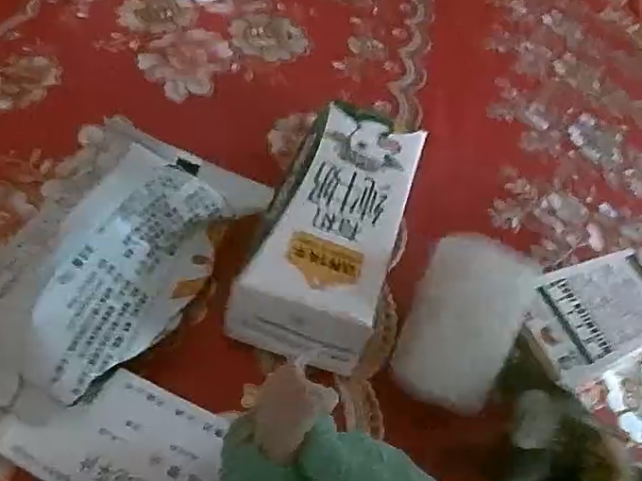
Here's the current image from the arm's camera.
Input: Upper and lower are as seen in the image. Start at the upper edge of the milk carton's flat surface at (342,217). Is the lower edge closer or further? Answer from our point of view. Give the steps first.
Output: Normal (right, down, forward): x=0.26, y=-0.63, z=-0.73
Result: Closer.
